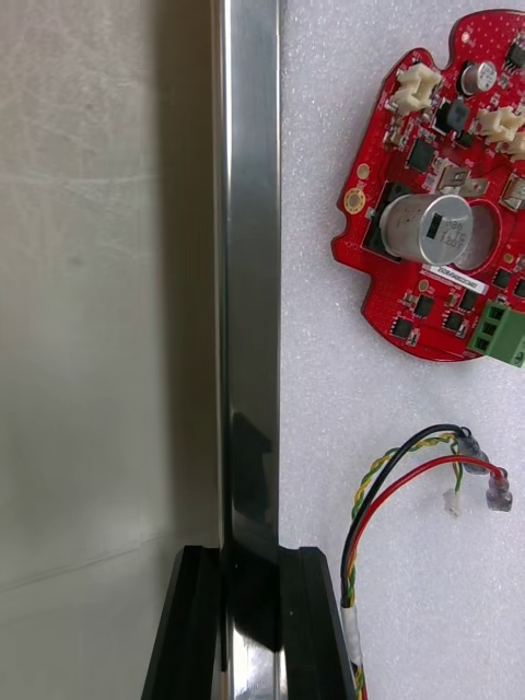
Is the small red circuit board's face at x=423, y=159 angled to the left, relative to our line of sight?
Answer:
no
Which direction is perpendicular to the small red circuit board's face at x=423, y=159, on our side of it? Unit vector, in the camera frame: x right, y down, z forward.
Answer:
(0.31, 0.23, -0.92)
